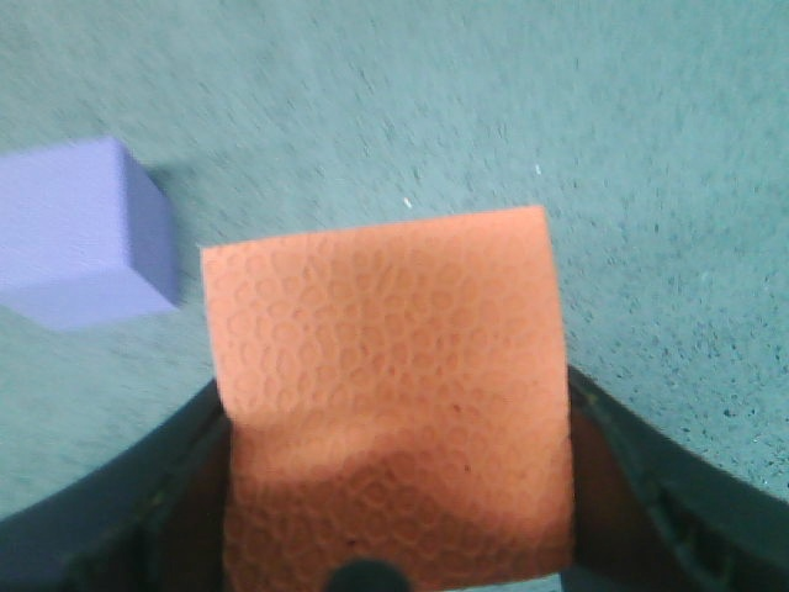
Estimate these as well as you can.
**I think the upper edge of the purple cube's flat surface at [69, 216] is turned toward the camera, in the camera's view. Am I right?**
No.

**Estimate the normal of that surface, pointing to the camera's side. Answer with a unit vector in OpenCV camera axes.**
(-0.03, -0.29, -0.96)

